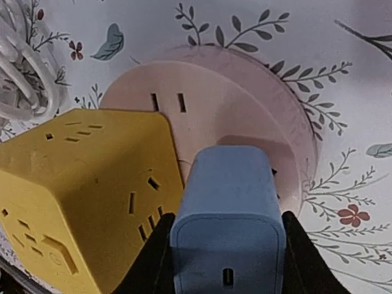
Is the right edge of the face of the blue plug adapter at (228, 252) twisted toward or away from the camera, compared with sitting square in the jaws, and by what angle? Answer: toward by 4°
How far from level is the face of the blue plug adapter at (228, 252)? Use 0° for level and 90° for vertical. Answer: 21°
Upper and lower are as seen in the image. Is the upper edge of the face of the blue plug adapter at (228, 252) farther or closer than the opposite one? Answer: closer
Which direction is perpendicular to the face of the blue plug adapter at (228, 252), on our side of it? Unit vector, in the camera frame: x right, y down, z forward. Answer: [-0.16, 0.33, -0.93]
